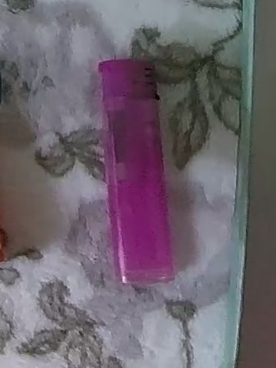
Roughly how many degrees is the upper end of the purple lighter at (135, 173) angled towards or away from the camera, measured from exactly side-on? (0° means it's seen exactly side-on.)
0 degrees
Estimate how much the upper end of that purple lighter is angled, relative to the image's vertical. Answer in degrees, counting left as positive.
6
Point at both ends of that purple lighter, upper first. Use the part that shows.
(125, 60) and (148, 283)
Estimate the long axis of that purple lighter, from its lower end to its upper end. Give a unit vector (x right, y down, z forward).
(-0.09, -1.00, -0.02)
